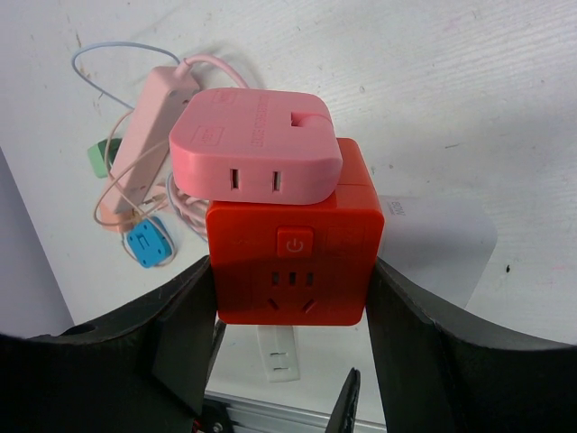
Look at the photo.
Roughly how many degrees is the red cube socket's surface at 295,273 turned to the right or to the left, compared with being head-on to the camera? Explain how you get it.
Normal (right, down, forward): x=0.00, y=0.56, z=-0.83
Result: 1 degree right.
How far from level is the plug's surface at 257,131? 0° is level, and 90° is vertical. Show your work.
Normal (right, down, forward): x=0.07, y=-0.77, z=-0.63
Up: x=-0.50, y=0.28, z=-0.82
Result: 75 degrees.
